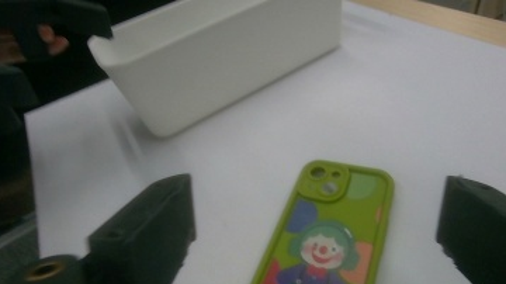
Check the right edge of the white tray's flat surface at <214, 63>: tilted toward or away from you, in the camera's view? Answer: Away
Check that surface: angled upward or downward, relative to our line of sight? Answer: Down
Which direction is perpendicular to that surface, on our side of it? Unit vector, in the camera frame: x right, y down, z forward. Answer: x=0.47, y=0.53, z=-0.71
